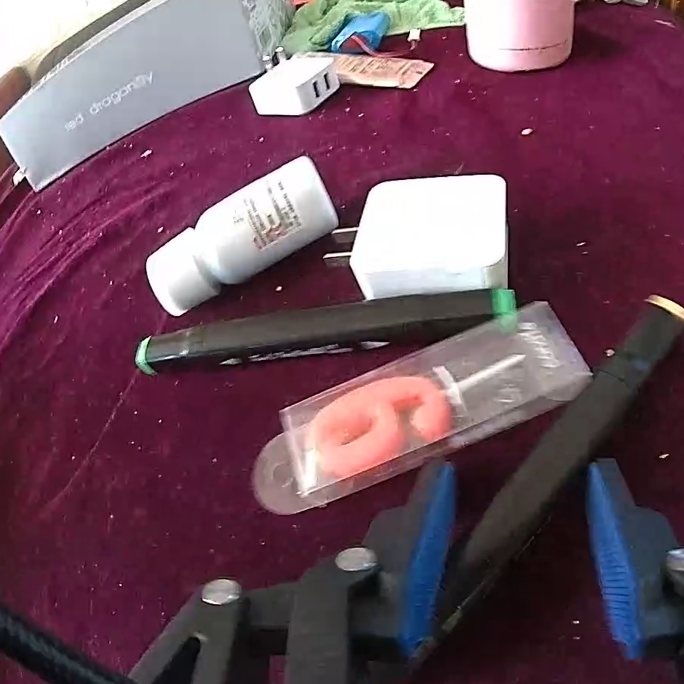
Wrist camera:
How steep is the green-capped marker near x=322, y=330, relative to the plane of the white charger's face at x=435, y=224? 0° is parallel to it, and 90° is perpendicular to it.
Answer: 2°
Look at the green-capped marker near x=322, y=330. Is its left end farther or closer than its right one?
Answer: farther
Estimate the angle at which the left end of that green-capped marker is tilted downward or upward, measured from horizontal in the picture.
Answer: 8° down
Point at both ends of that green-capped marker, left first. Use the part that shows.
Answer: x=134, y=359 and x=515, y=306
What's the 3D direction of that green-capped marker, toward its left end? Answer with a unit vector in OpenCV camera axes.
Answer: [-0.95, 0.12, 0.30]
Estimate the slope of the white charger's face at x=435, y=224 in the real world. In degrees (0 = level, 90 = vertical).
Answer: 3°
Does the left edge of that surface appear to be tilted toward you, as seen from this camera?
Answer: no
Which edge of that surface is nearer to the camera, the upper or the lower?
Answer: lower
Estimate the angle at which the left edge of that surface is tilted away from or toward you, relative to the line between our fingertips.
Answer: 1° away
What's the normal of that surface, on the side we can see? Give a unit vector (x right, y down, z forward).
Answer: [-0.35, -0.48, -0.81]
